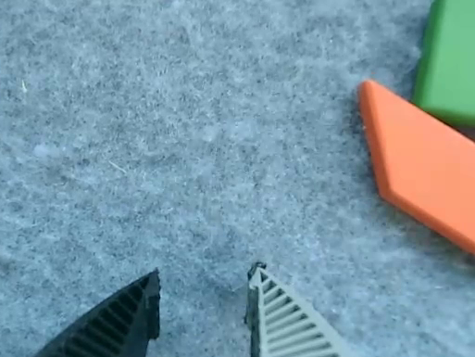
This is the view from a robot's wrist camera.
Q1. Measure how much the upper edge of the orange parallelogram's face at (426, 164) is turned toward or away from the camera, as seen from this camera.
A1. away by 9°

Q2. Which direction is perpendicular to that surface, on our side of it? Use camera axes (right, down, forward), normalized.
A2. [0.01, -0.13, -0.99]

